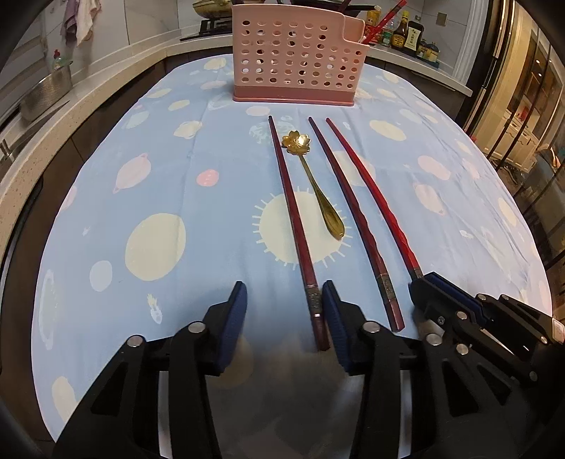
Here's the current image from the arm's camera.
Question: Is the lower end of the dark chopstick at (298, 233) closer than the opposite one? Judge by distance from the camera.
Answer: yes

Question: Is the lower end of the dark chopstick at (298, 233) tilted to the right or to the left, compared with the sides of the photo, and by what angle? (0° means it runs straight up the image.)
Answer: 13° to the right

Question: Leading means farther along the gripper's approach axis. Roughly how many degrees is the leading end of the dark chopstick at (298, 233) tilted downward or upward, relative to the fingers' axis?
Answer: 42° upward

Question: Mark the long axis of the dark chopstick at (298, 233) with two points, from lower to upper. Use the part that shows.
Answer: (324, 351) and (269, 116)

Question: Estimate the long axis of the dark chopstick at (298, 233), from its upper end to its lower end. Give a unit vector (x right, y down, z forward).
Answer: [0.16, 0.84, -0.53]

